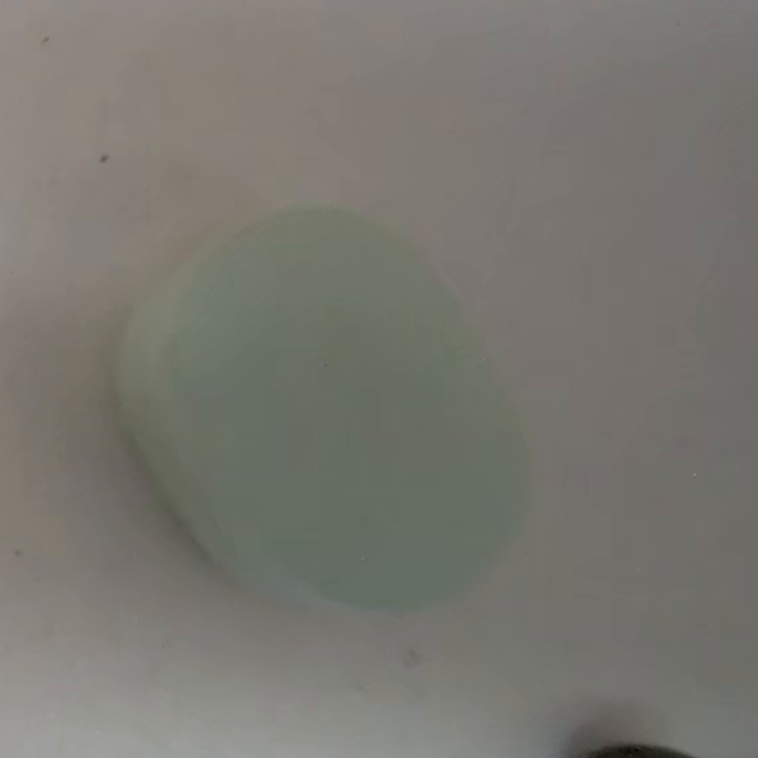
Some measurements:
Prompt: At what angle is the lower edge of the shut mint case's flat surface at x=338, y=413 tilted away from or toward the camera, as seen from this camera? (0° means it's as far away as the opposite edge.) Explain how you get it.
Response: Normal (right, down, forward): [0.56, -0.13, -0.82]
Result: 7° toward

